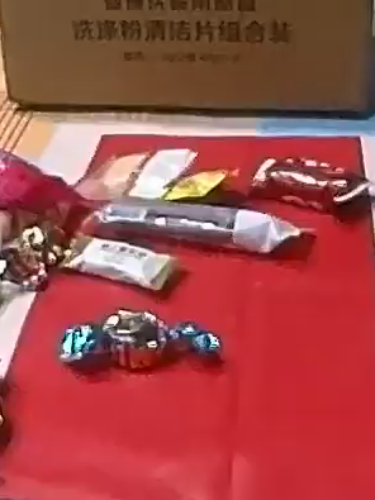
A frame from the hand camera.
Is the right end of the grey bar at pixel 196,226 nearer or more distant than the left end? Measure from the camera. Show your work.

Ends: right 308,238; left 85,214
Axis, left to right (right, down, forward): (0.97, 0.11, -0.23)
Result: nearer

